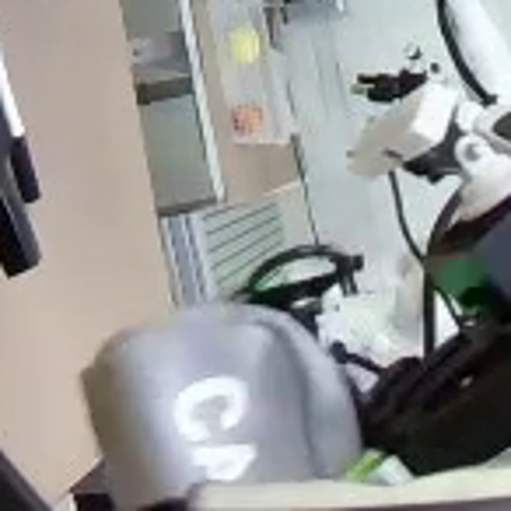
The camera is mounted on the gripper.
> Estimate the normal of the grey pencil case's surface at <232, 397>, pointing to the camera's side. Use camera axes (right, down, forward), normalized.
x=0.24, y=-0.02, z=-0.97
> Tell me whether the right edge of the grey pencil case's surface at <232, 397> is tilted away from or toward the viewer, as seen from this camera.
away
